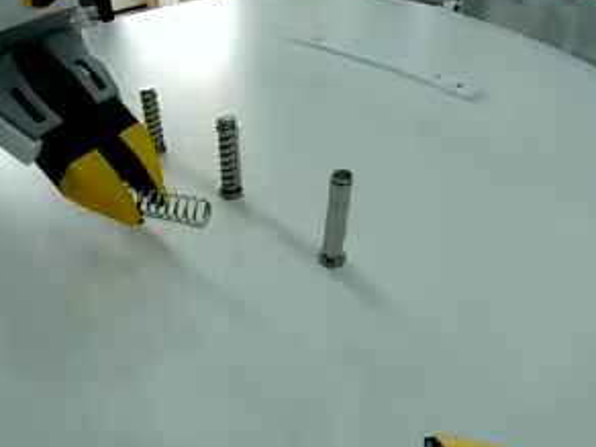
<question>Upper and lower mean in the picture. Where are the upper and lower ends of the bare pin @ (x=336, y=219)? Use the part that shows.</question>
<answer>(x=342, y=169) and (x=329, y=268)</answer>
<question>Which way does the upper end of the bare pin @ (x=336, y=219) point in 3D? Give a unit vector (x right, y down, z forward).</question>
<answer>x=0.04, y=-0.77, z=-0.63</answer>
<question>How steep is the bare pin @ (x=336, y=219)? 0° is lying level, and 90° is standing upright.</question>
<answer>89°</answer>
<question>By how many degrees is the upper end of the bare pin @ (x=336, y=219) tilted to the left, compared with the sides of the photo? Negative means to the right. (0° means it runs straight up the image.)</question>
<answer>-7</answer>
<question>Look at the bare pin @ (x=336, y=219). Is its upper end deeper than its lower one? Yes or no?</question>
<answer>No</answer>
